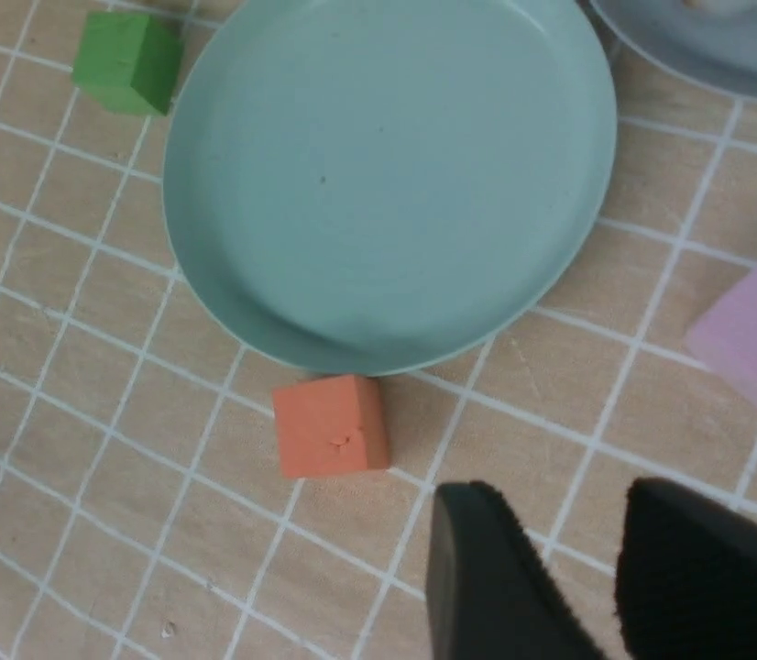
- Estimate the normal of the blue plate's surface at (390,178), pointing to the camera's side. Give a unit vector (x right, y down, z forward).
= x=-0.25, y=-0.17, z=-0.95
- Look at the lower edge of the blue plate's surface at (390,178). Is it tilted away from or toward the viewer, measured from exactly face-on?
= toward
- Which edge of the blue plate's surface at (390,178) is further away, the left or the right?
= left
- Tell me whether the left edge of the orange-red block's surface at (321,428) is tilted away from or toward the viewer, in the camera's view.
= away
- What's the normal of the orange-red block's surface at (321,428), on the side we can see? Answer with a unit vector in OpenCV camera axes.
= x=-0.27, y=-0.09, z=-0.96
